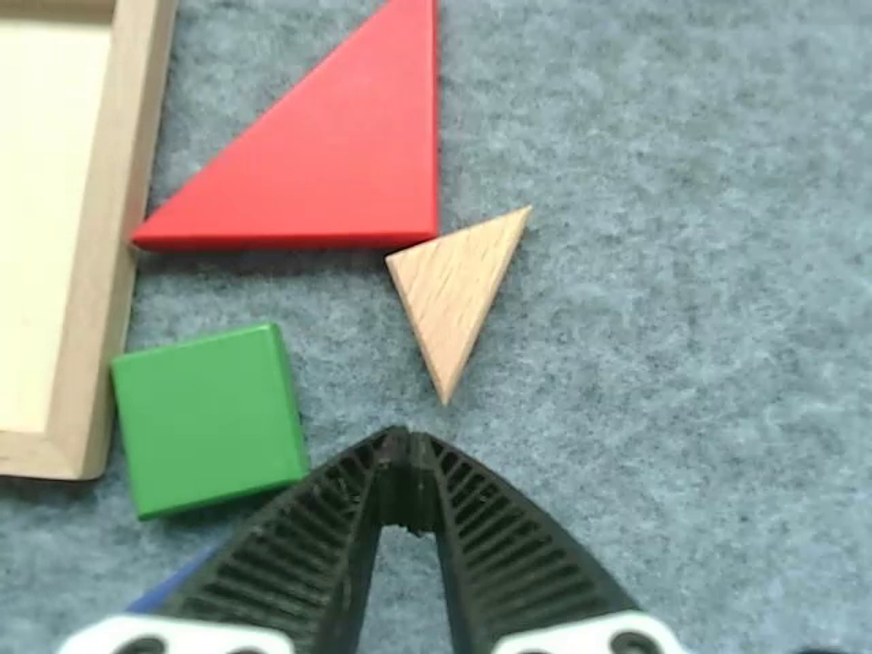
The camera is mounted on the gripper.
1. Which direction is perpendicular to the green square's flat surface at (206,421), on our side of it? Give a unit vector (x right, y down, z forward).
x=-0.03, y=-0.17, z=-0.99
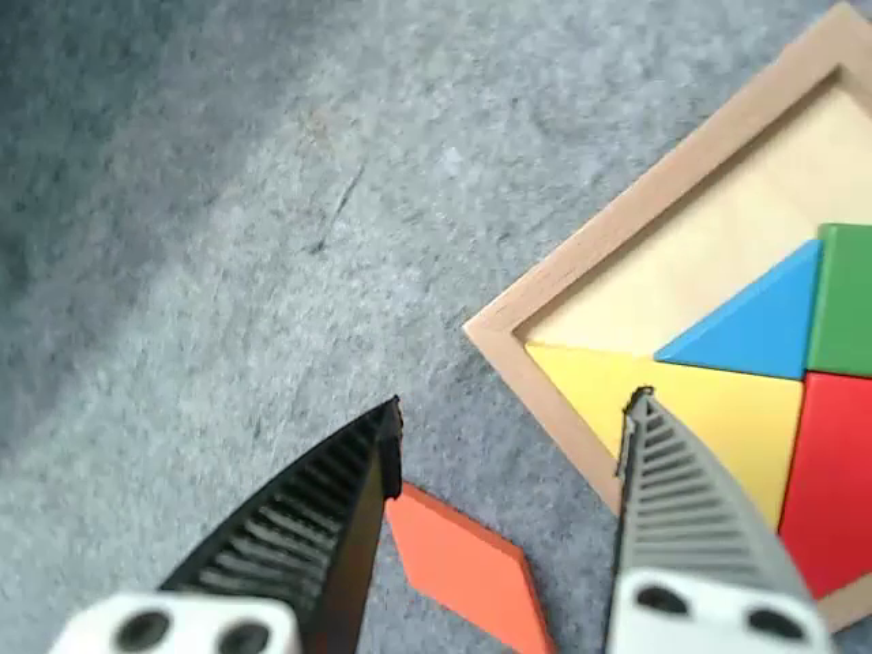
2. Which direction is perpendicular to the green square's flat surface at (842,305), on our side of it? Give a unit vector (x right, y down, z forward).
x=-0.25, y=0.13, z=-0.96
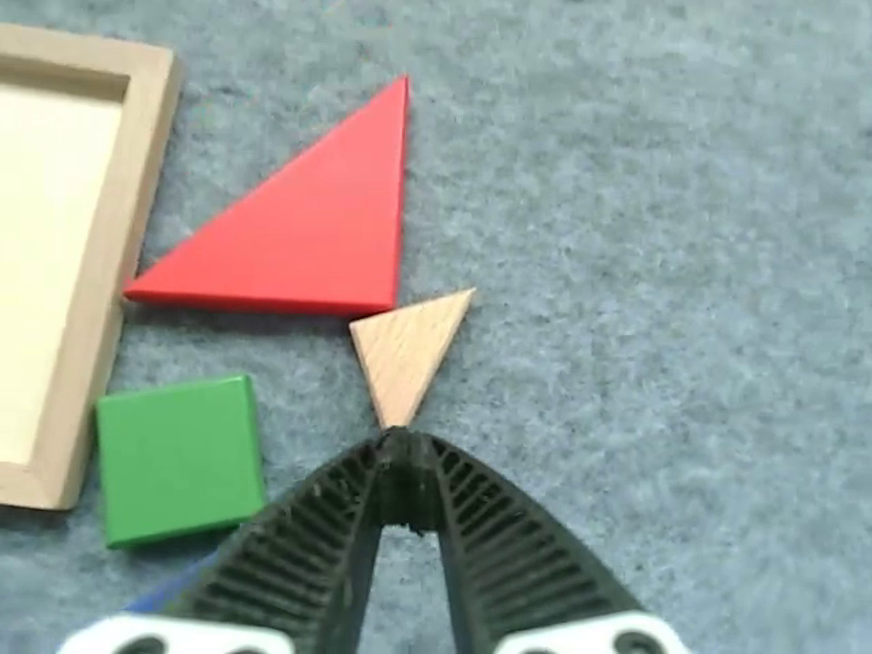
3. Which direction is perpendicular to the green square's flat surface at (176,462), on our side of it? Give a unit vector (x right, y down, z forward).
x=0.07, y=-0.24, z=-0.97
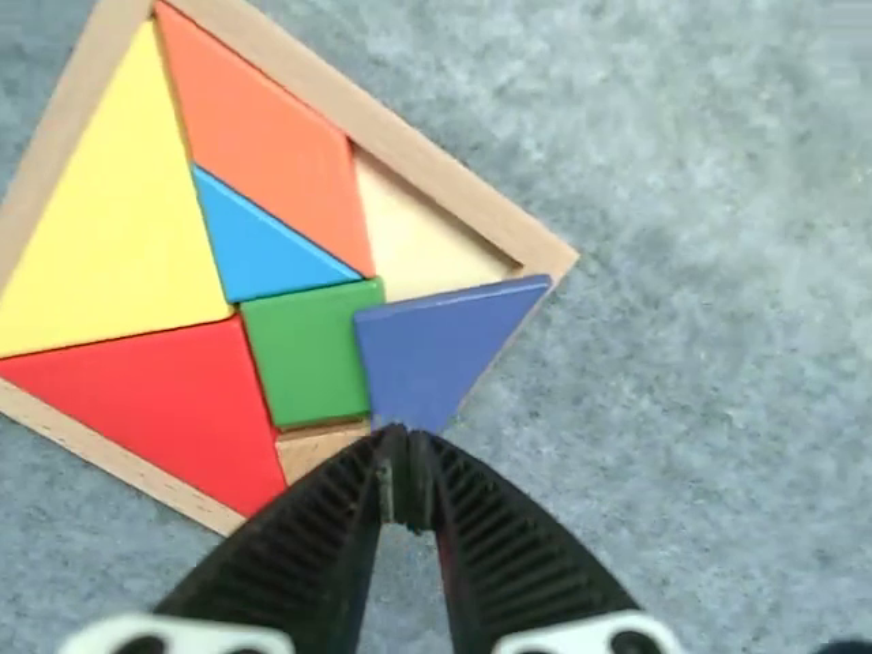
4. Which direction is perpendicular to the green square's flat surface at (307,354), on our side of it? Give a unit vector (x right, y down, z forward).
x=-0.02, y=0.31, z=-0.95
